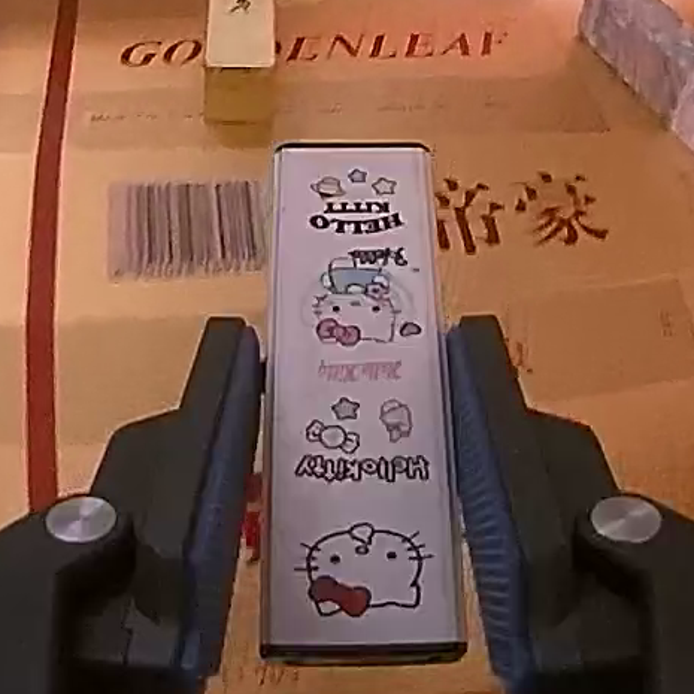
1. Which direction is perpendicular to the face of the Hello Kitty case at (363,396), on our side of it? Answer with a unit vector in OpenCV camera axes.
x=0.01, y=-0.39, z=-0.92
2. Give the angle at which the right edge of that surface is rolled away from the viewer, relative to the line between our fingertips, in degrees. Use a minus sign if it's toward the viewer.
1
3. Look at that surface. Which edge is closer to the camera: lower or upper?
lower
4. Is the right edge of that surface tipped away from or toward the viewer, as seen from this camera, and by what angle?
away by 2°
